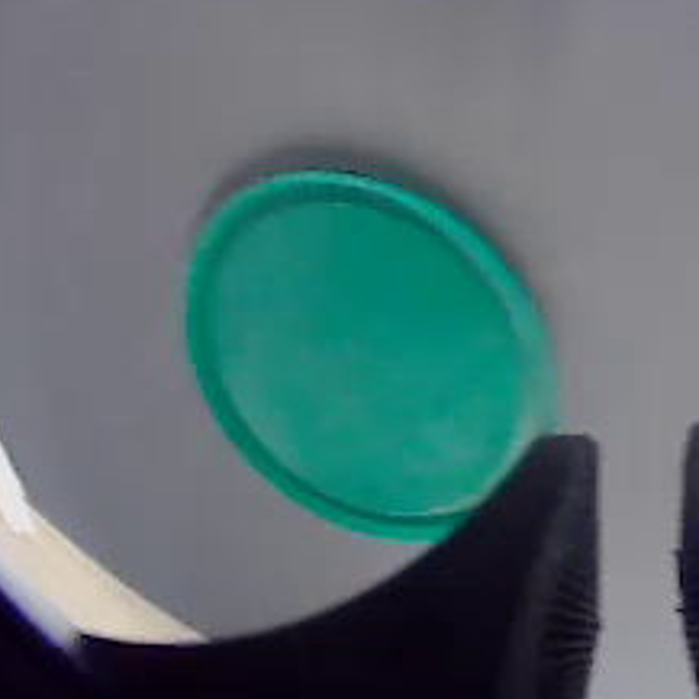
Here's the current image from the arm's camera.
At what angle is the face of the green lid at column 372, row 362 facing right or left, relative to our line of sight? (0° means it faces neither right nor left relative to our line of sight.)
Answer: 21 degrees left.
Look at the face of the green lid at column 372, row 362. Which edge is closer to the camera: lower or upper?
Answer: The upper edge.
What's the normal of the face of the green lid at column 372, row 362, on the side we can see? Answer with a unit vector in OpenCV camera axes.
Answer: [-0.37, 0.28, -0.89]
